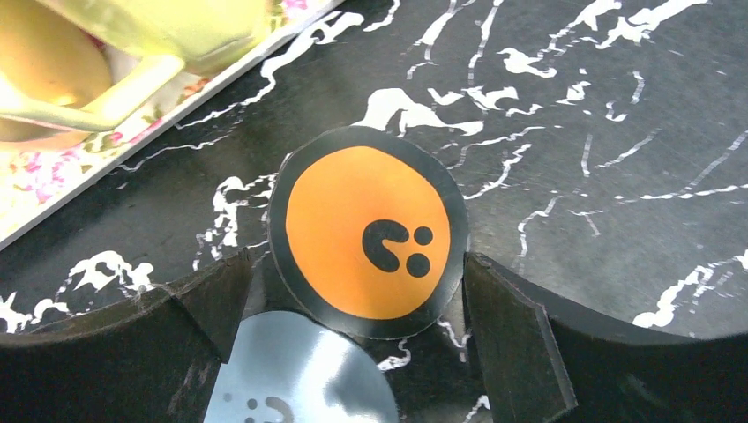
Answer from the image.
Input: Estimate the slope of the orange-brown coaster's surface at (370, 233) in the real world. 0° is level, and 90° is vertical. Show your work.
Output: Normal (right, down, forward): [-0.13, -0.13, -0.98]
Up: [-0.14, -0.13, -0.98]
Result: 1 degree
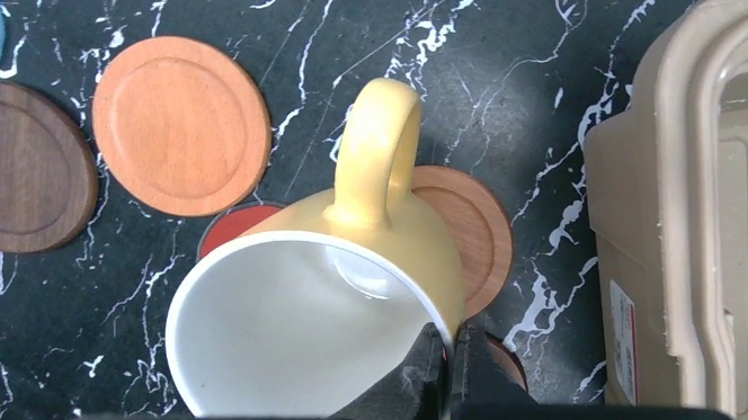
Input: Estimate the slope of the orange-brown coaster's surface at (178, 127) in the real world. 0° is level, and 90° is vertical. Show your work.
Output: Normal (right, down, forward): [-0.19, 0.11, -0.97]
Up: [-0.20, 0.10, -0.97]
Result: 1 degree
